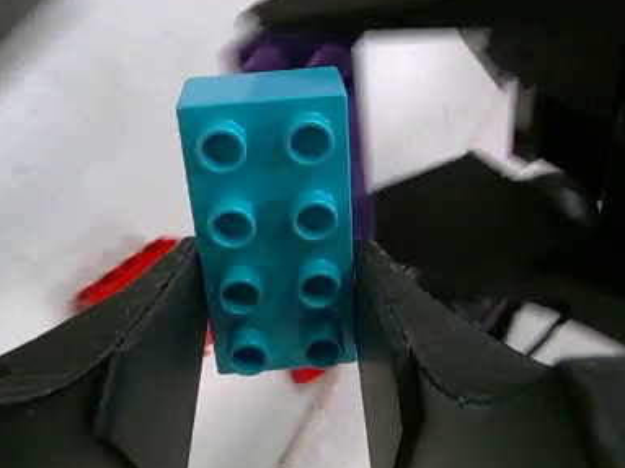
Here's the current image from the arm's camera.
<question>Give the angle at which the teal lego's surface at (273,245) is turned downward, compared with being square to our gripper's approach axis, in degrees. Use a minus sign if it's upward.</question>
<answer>-27</answer>
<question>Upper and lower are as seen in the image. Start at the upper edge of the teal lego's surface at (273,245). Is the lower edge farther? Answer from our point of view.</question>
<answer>yes</answer>
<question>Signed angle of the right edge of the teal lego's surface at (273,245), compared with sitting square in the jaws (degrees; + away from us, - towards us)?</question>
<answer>2</answer>
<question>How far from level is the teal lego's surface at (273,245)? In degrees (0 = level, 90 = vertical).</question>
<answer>54 degrees</answer>
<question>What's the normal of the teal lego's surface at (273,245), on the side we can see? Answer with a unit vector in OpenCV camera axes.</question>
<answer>(0.05, 0.47, -0.88)</answer>
